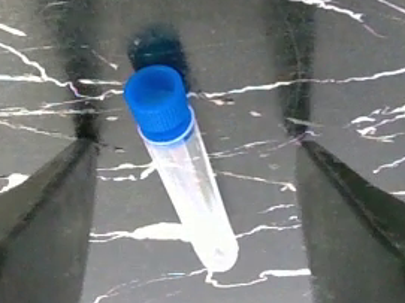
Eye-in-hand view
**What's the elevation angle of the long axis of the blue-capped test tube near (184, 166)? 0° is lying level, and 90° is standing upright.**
2°

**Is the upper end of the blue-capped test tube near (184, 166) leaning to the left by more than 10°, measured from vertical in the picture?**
yes

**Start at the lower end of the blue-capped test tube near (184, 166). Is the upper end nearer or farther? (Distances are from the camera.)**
nearer

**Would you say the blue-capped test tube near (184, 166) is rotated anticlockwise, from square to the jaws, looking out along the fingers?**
yes

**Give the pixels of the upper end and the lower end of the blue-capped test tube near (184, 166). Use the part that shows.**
(145, 67) and (224, 270)

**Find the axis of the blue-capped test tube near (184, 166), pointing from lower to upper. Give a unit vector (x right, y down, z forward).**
(-0.18, -0.53, -0.83)

